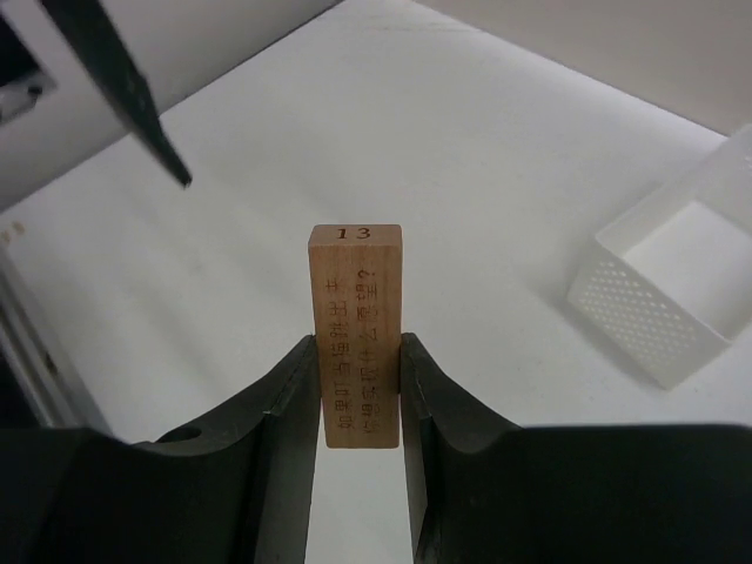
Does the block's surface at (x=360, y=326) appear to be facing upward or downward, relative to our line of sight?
down
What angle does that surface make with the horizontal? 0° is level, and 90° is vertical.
55°
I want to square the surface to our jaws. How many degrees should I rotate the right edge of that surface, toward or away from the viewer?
turn it 1° toward the viewer
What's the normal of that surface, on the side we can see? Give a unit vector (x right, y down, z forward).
[0.01, 0.40, -0.92]
